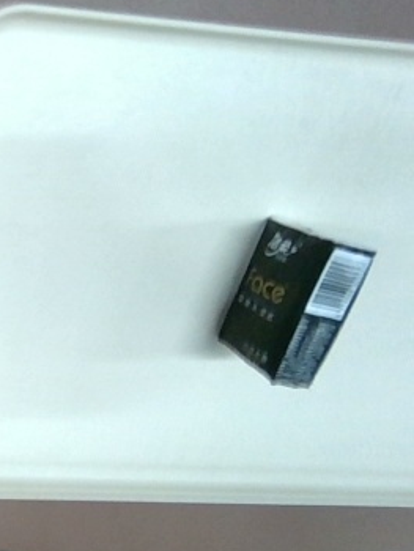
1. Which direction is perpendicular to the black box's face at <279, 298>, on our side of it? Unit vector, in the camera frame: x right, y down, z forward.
x=-0.77, y=-0.21, z=-0.60
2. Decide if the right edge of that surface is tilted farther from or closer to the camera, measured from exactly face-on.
Closer.
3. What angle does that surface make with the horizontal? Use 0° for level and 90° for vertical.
85 degrees.
